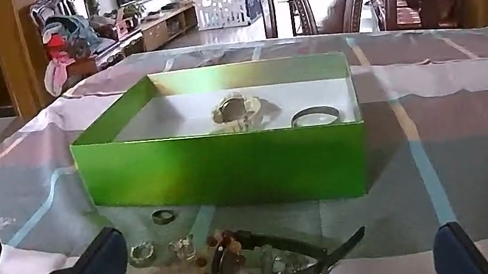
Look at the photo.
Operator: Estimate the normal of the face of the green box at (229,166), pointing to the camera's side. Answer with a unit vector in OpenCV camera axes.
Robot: (-0.15, 0.50, -0.85)
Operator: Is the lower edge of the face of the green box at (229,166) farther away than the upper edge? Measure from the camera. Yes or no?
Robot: Yes.
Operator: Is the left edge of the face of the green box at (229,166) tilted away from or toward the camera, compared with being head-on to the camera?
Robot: Away from the camera.
